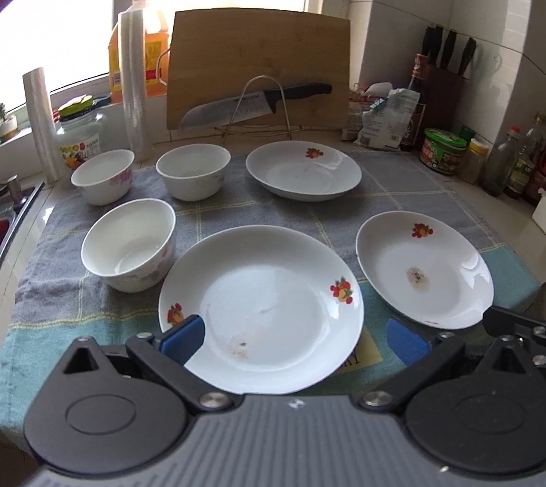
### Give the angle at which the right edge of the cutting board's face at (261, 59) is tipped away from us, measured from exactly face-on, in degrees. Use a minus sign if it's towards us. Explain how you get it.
Normal (right, down, forward): x=0.17, y=0.37, z=-0.91
Result: 7

